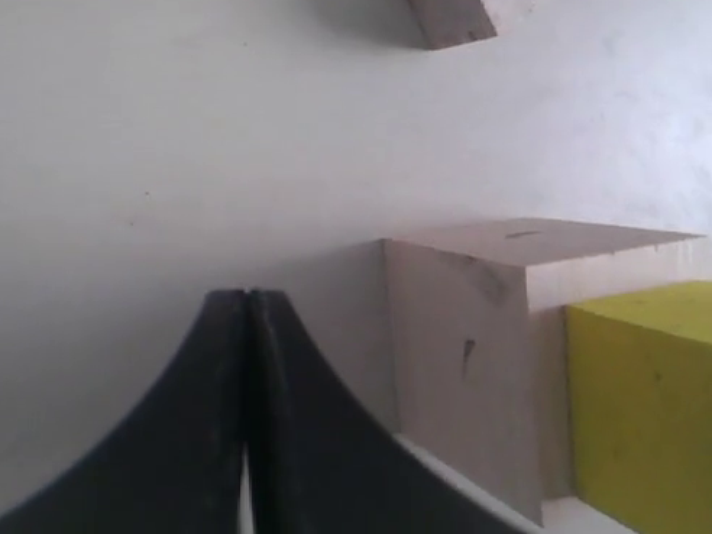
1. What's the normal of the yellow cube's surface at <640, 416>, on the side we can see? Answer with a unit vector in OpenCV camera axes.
x=-0.87, y=0.12, z=-0.47
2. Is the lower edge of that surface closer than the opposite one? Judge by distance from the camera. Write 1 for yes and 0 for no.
0
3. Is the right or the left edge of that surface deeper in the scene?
Left.
